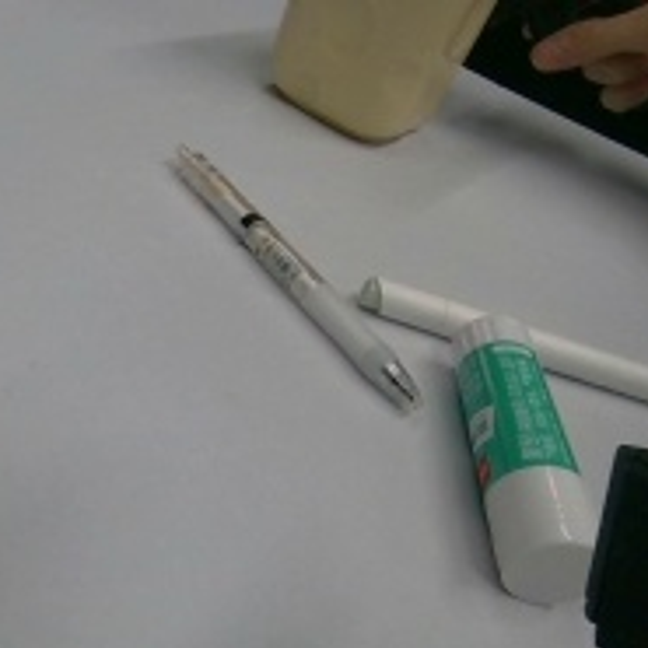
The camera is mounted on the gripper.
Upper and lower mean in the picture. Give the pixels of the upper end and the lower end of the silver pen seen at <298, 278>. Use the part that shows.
<178, 151> and <418, 405>
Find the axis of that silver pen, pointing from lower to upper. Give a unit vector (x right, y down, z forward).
[-0.59, -0.65, 0.49]
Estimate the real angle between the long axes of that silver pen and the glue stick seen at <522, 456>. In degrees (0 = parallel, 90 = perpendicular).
39 deg
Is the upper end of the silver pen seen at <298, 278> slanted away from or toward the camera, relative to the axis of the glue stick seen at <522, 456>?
Toward
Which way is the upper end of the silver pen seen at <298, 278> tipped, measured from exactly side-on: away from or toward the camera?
Away
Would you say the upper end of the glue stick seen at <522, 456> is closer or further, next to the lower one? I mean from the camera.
Further
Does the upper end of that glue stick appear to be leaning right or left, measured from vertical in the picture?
Left
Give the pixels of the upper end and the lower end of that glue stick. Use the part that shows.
<487, 317> and <558, 602>
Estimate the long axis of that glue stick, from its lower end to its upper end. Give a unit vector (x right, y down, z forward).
[-0.01, -0.60, 0.80]
